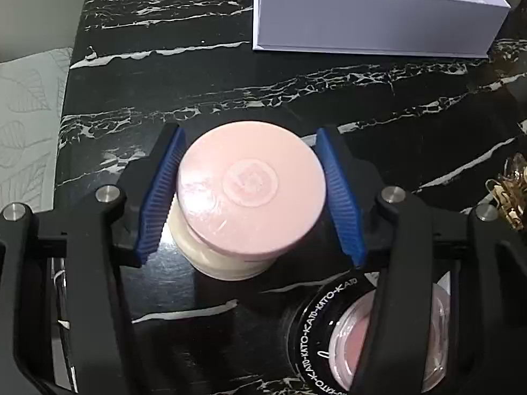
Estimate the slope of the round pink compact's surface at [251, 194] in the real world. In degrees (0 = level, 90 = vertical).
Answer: 2 degrees
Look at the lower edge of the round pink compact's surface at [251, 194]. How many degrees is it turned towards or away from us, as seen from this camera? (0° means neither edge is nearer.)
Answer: 20 degrees towards us
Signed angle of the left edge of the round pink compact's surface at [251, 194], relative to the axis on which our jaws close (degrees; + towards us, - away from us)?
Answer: 3
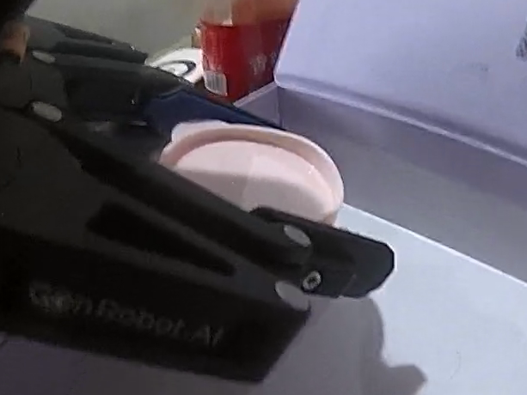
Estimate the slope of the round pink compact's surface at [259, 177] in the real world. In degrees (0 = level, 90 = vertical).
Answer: 18 degrees
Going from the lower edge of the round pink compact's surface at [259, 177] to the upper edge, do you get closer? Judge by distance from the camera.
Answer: no
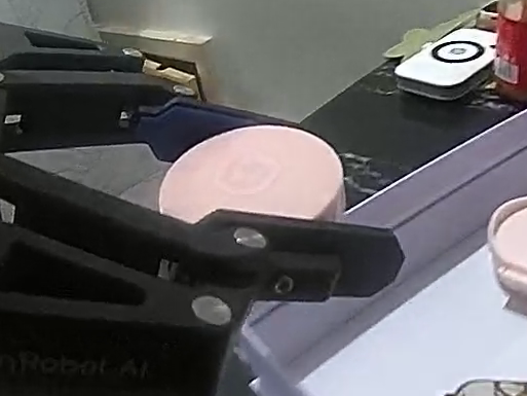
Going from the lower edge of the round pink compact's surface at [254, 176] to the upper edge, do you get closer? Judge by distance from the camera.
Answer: no
